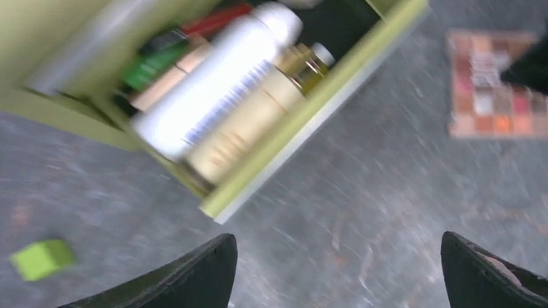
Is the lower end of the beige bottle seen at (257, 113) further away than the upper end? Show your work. Ends: lower (191, 180); upper (323, 46)
Axis, upper to lower (right, down, forward): (-0.68, 0.72, -0.11)
Result: no
